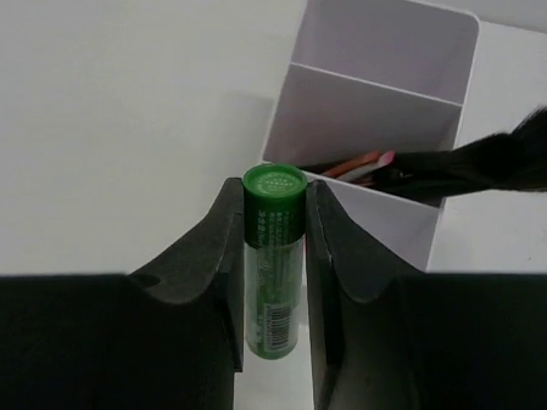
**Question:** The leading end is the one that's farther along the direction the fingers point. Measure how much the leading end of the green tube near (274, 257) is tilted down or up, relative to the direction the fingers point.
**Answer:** 65° up.

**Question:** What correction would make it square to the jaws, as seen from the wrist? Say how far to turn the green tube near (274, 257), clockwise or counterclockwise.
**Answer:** Turn it 2° counterclockwise.

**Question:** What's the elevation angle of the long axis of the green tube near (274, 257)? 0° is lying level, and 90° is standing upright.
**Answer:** 61°.

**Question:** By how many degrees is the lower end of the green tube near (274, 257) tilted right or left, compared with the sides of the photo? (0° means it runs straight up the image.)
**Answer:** 1° left.

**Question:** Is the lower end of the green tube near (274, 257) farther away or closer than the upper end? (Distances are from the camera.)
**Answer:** Farther away.

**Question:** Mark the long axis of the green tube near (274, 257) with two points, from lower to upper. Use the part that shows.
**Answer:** (272, 359) and (276, 163)

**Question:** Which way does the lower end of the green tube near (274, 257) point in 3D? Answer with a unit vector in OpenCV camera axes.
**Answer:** [-0.02, 0.83, 0.56]

